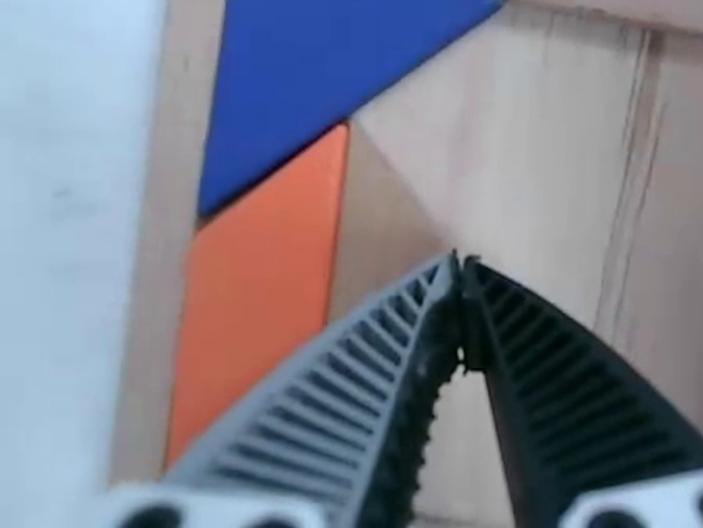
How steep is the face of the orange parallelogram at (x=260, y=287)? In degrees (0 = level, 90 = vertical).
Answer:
1°
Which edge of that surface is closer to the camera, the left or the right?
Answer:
right
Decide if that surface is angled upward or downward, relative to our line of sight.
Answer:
down
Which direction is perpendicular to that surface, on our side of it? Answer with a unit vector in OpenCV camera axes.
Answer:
x=-0.22, y=0.14, z=-0.97
